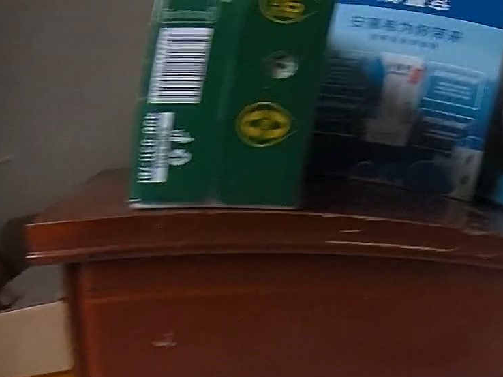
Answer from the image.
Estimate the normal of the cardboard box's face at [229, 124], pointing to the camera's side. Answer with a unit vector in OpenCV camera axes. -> [0.06, 0.12, -0.99]
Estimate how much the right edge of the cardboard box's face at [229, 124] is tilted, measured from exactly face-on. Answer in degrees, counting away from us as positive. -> 1
